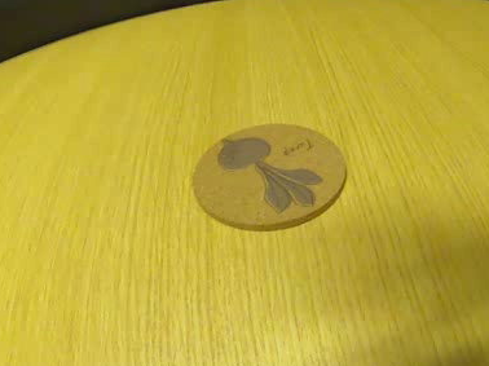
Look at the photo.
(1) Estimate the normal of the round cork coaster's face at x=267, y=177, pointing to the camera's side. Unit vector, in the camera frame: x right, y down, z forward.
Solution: x=-0.17, y=-0.68, z=-0.71
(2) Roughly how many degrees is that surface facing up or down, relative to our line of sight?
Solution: up by 44 deg
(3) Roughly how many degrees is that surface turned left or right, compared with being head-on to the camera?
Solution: left by 10 deg
